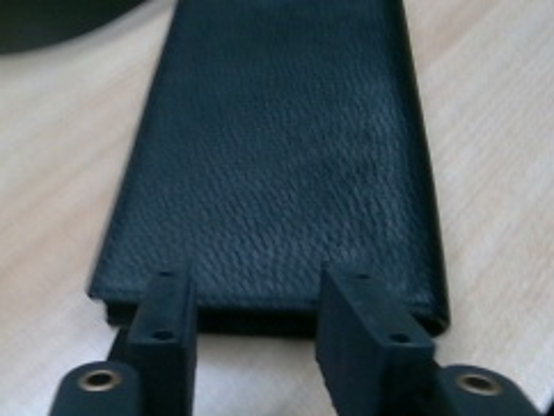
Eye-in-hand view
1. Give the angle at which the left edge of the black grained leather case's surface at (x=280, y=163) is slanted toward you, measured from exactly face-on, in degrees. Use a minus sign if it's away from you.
-1
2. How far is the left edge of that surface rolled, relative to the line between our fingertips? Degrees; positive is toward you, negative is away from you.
-6
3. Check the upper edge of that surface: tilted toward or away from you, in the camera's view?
away
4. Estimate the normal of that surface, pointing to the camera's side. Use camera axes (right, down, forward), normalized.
[-0.01, -0.64, -0.77]
